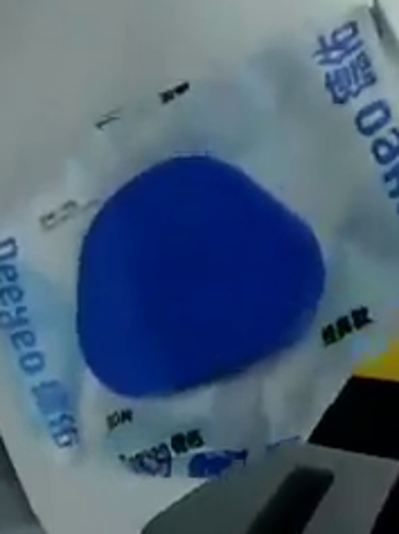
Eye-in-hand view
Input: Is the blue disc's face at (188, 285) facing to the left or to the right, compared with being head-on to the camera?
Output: left
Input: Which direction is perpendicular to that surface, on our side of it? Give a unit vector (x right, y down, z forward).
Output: (-0.53, -0.02, -0.85)
